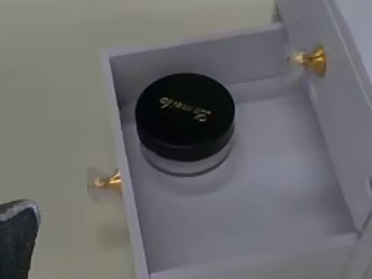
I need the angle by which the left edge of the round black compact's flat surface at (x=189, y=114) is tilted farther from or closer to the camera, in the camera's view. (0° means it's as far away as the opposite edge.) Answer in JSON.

{"direction": "farther", "degrees": 2}

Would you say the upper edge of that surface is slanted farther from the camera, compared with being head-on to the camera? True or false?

True.

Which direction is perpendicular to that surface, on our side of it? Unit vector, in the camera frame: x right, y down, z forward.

(-0.03, -0.55, -0.83)

